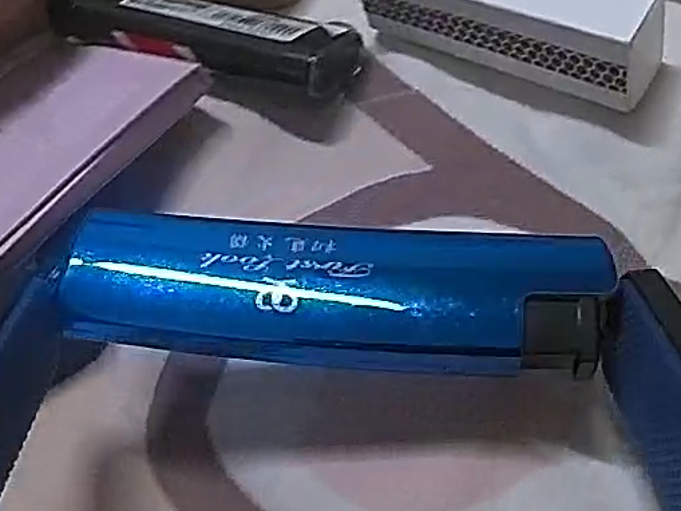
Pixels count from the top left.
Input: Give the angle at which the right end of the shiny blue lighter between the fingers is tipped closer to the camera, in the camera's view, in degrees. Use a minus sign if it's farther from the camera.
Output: 8
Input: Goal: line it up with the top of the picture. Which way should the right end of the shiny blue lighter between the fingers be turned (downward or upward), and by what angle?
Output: turn it 5 degrees up
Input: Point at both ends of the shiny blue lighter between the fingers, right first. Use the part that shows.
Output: (x=614, y=314) and (x=56, y=264)
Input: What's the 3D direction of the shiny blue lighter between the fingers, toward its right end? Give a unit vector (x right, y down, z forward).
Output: [0.99, 0.08, -0.12]
